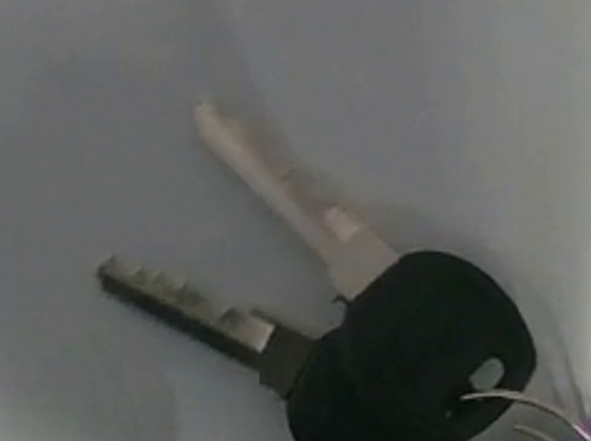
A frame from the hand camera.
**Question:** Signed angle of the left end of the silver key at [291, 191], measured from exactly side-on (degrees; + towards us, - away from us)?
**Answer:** 0

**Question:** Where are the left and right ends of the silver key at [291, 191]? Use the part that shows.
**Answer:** [200, 103] and [380, 276]

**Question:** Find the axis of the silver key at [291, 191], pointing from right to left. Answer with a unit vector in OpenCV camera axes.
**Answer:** [-0.73, -0.69, -0.02]

